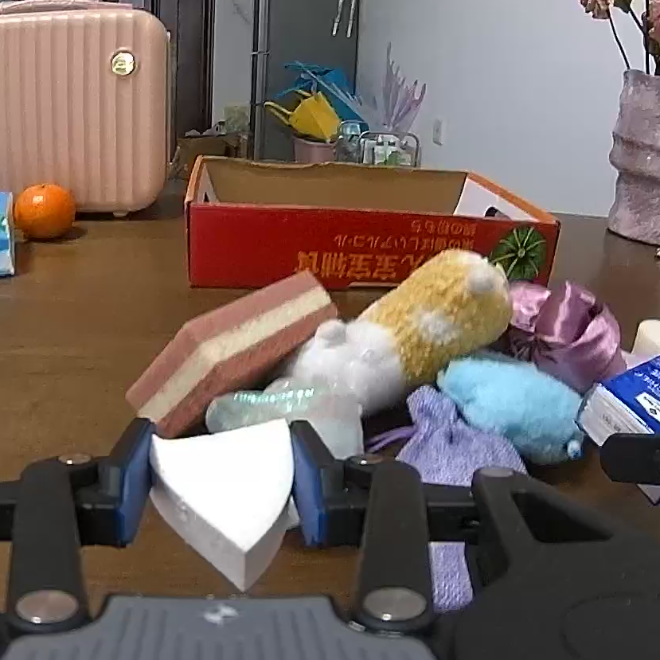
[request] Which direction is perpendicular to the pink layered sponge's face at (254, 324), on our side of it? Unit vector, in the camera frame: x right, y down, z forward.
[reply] [0.58, -0.56, -0.59]
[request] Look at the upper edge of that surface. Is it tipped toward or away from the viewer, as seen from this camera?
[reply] Away.
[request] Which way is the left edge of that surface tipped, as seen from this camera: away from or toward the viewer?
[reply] Toward.
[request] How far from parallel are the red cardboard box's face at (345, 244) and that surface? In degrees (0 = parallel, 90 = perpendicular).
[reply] 70 degrees.
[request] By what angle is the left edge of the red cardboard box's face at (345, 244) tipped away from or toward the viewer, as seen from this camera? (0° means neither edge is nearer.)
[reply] Toward by 11 degrees.
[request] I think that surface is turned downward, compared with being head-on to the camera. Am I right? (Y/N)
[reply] Y
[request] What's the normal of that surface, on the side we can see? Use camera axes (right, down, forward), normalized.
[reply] [0.16, 0.48, -0.86]
